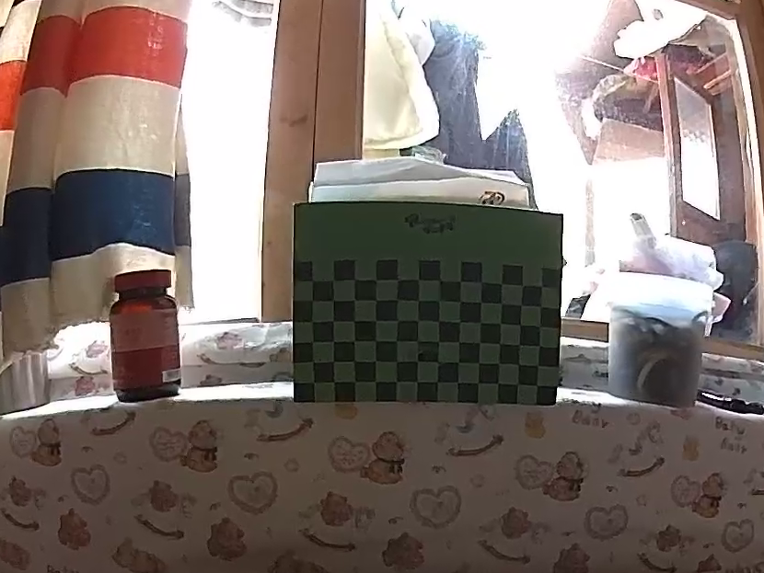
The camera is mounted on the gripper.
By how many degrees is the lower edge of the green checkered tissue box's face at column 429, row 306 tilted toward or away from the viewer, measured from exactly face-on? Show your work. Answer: Normal (right, down, forward): [0.01, -0.05, -1.00]
Result: 1° toward
